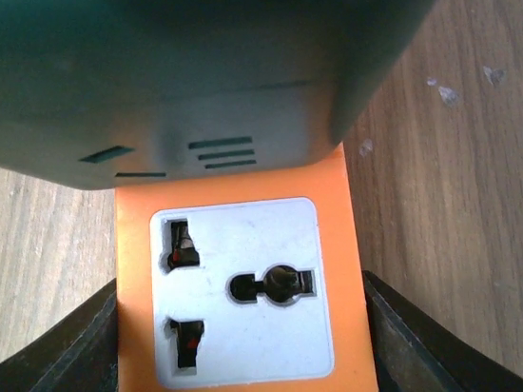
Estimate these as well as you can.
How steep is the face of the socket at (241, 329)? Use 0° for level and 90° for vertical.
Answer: 5°
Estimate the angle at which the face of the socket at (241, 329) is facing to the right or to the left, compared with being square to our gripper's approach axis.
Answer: To the left by 4°
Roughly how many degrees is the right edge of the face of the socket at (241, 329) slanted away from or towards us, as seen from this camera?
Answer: Towards us by 4°
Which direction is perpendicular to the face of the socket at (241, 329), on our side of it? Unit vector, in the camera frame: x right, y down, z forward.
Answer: [-0.01, -0.20, -0.98]
